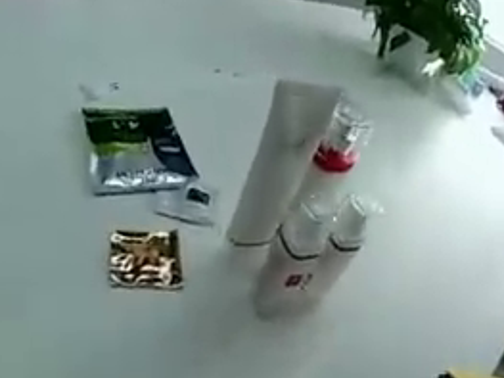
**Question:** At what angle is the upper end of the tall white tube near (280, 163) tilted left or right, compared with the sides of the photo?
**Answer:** Right by 23°

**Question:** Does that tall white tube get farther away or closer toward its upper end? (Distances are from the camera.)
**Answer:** Closer

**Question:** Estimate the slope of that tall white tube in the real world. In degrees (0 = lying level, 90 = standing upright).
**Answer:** 86°

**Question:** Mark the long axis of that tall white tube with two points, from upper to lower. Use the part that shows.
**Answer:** (315, 78) and (244, 248)

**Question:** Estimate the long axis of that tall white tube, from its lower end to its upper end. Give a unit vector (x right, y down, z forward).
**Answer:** [0.30, -0.77, -0.56]

